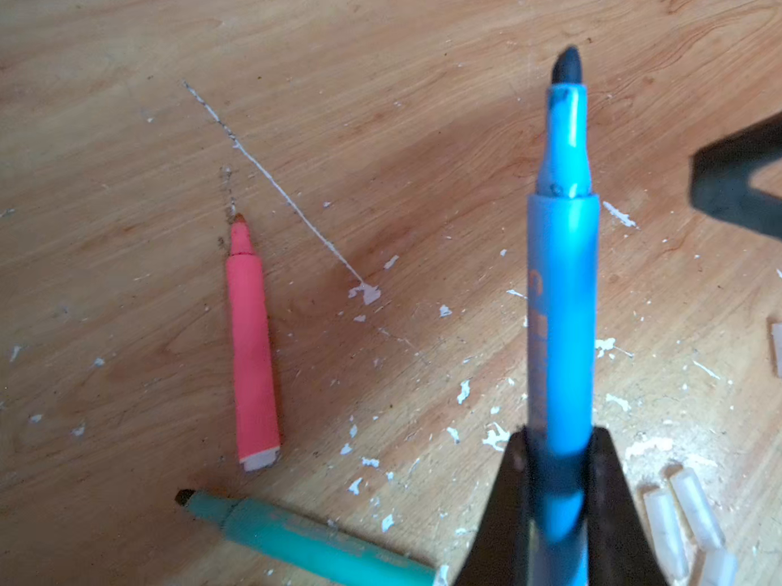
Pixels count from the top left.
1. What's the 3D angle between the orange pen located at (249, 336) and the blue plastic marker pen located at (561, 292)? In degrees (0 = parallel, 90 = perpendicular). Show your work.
Ends: upper (240, 214); lower (260, 468)
Axis, lower to upper (right, down, forward): (-0.20, -0.94, 0.28)
Other ends: upper (567, 46); lower (555, 585)
Other axis, lower to upper: (-0.07, -0.96, -0.28)
Result: 33 degrees.
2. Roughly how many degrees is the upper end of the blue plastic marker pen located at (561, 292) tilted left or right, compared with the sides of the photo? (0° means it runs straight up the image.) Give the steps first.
Ends: upper (567, 46); lower (555, 585)
Result: Right by 1 degree.
